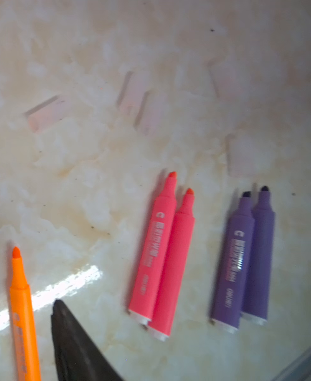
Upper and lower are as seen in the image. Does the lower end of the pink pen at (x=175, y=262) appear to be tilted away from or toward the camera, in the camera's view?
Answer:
Toward
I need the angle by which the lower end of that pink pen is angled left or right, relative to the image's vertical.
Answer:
Left by 12°
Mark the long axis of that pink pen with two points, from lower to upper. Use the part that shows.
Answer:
(x=159, y=339) and (x=191, y=188)
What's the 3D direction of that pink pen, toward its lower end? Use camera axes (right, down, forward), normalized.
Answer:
(-0.19, 0.87, -0.45)
